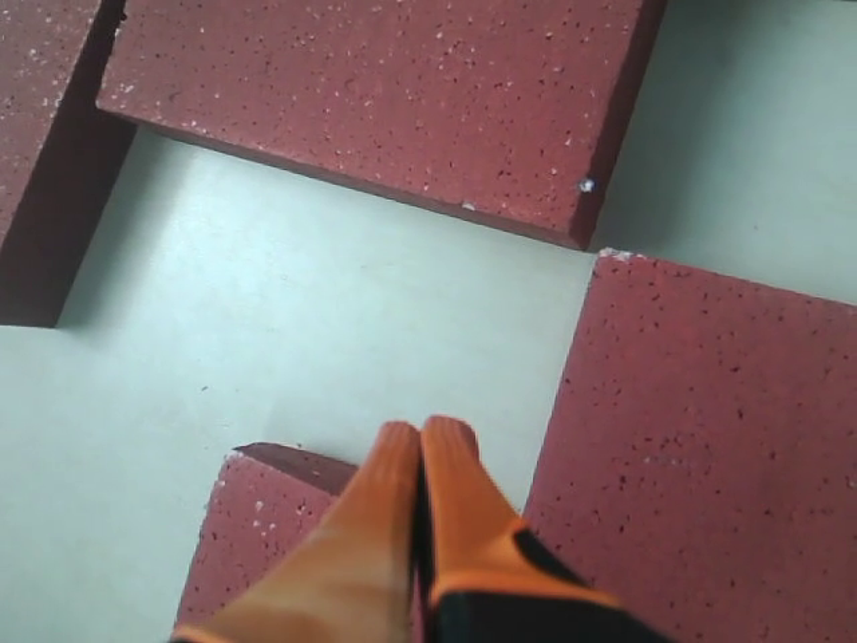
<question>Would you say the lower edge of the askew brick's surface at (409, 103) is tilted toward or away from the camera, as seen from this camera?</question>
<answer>toward</answer>
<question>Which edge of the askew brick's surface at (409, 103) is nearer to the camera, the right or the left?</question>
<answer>right</answer>
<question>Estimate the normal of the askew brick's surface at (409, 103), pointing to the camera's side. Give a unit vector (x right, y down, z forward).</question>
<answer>[-0.35, -0.07, -0.94]</answer>
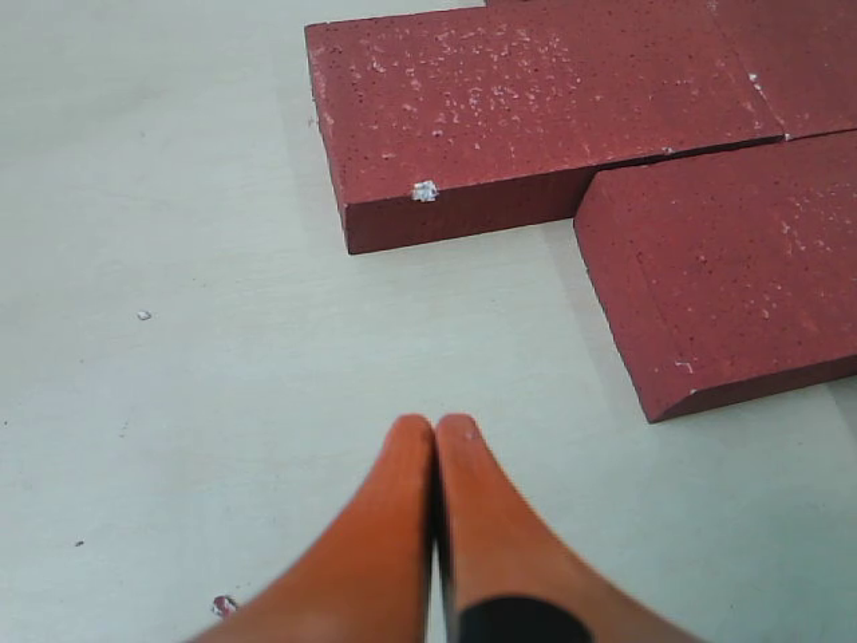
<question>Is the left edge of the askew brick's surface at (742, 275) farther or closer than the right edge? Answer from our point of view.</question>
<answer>closer</answer>
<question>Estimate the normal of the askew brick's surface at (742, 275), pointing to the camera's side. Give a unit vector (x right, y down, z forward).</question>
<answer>[0.08, -0.41, -0.91]</answer>
